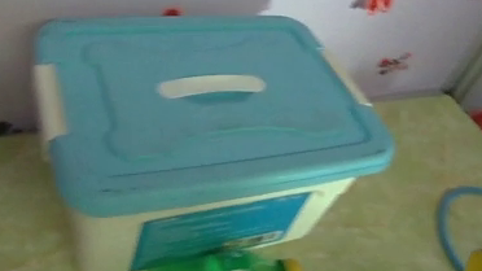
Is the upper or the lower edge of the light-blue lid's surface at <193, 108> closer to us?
lower
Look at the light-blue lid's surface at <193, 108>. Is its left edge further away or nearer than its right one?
nearer
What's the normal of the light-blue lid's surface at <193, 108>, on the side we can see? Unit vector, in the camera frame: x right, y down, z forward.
x=0.26, y=-0.68, z=-0.69
